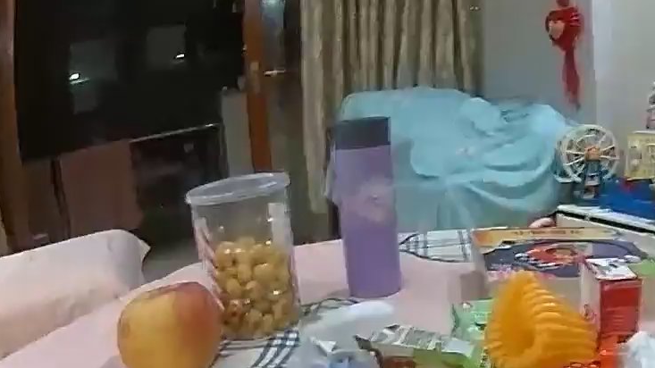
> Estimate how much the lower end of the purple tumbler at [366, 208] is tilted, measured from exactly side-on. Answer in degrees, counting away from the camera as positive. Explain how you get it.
Ends: lower [375, 298]; upper [358, 118]
Axis, upper to lower (right, down, forward): [0.11, 0.99, 0.07]
Result: 7
